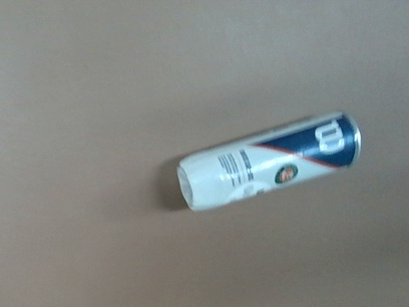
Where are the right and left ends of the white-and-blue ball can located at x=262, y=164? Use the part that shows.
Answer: x=360, y=133 and x=180, y=190
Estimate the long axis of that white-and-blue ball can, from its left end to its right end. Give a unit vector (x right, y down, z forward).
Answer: x=0.92, y=-0.28, z=0.26
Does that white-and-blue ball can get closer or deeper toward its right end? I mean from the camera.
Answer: Deeper
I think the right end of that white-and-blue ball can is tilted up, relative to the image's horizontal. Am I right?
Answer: Yes
